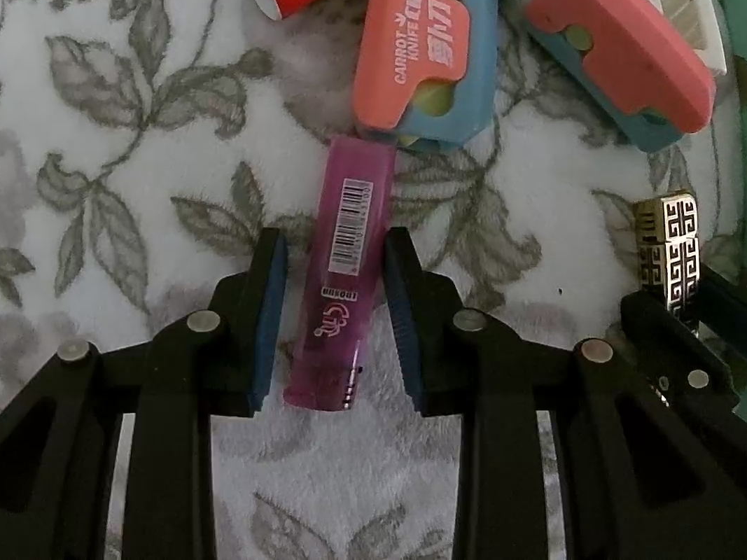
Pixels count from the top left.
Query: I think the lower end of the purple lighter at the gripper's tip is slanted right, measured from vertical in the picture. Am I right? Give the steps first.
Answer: Ends: lower (x=313, y=409); upper (x=367, y=140)
Result: Nope
